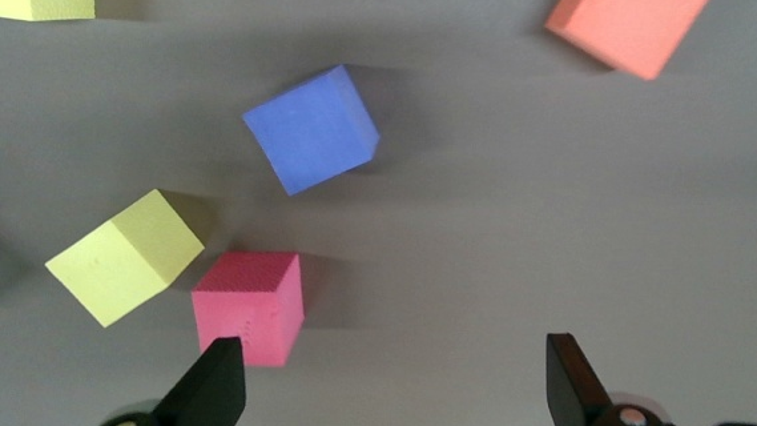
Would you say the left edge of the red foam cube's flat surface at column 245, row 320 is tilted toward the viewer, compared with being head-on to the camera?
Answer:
no
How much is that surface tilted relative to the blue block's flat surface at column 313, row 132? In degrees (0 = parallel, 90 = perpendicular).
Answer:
2 degrees
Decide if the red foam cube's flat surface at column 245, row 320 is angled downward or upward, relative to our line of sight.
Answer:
down
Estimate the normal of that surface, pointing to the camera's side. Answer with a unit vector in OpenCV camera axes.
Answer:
x=-0.12, y=0.36, z=-0.92
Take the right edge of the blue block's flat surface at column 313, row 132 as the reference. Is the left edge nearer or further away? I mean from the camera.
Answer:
further away
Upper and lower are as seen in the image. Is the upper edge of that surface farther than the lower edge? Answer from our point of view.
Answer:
no
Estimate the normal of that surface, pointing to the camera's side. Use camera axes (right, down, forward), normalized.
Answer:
x=-0.11, y=0.40, z=-0.91
